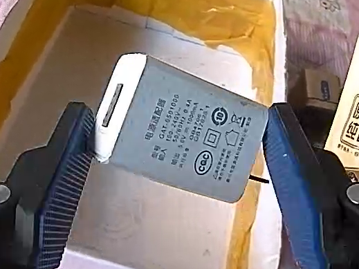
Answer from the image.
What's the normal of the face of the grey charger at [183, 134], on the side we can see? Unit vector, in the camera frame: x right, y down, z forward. (0.42, 0.16, -0.90)
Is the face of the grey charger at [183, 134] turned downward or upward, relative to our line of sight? Down
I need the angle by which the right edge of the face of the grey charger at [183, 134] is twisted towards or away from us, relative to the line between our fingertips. 23° away
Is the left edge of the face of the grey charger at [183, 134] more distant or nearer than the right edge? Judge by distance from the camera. Nearer
